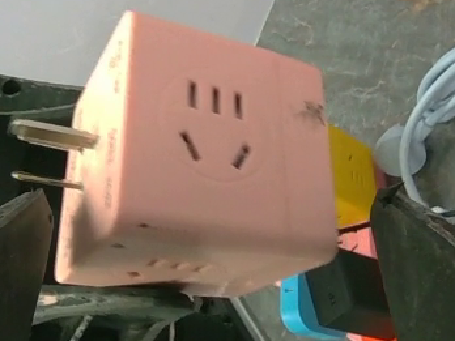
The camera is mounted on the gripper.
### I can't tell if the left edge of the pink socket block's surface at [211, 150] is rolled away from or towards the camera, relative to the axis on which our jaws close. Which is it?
towards

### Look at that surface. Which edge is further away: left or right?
right

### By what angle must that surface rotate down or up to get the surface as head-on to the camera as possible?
turn it down by 22 degrees

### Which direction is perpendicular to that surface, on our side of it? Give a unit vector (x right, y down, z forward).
(0.42, -0.32, -0.85)

